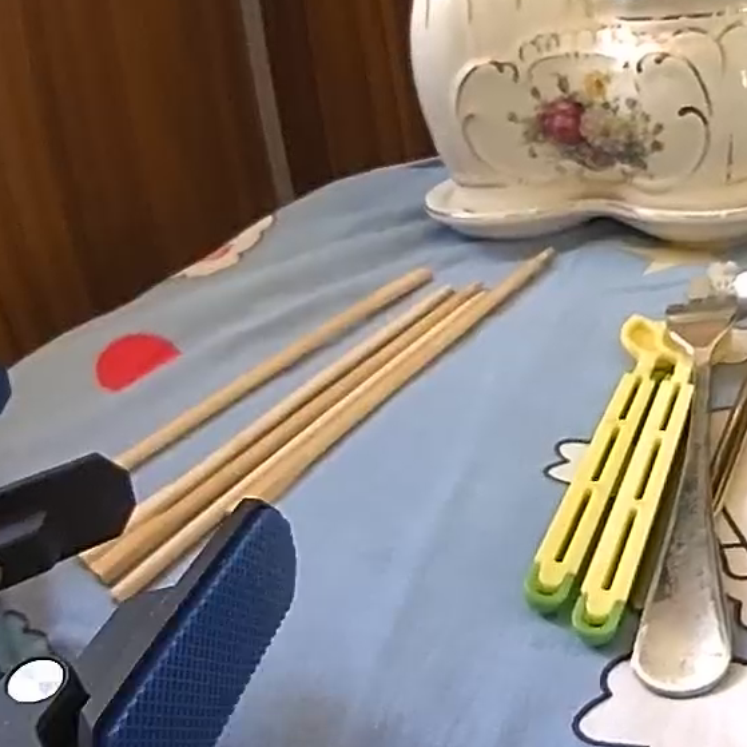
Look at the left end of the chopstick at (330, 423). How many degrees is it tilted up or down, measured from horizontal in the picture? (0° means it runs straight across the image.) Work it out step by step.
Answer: Ends: left (117, 598); right (550, 250)
Result: 39° down
